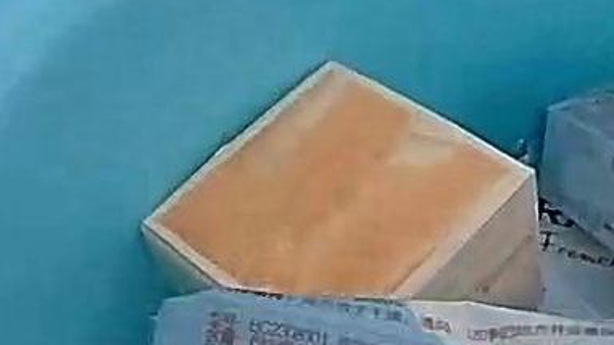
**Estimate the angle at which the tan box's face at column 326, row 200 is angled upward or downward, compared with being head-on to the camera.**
up by 36°

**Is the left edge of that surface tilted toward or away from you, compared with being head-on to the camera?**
away

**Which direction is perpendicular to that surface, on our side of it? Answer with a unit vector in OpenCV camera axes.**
(-0.21, -0.60, -0.77)

